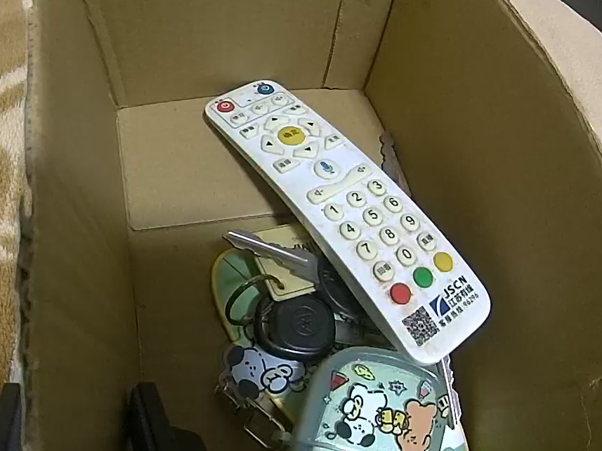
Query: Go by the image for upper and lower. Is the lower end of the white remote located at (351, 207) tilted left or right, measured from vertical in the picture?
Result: Right.
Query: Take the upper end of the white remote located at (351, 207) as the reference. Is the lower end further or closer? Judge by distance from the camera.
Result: Closer.
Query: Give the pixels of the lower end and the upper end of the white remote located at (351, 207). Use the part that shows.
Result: (451, 351) and (227, 81)
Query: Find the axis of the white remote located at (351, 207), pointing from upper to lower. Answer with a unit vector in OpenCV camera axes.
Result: [0.55, 0.69, -0.46]
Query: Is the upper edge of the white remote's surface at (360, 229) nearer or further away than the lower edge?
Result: Further away.
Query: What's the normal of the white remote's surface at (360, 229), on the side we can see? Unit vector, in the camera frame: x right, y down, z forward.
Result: [0.00, -0.55, -0.83]
